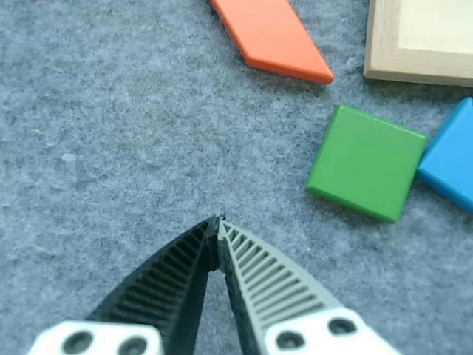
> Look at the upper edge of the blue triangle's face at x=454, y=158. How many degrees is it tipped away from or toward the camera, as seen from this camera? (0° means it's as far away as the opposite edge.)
9° away
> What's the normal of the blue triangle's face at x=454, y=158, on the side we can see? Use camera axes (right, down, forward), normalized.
[-0.08, -0.09, -0.99]
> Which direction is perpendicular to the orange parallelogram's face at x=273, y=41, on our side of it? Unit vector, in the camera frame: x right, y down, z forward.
[-0.06, -0.08, -0.99]
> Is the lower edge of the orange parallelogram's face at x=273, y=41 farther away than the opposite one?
No
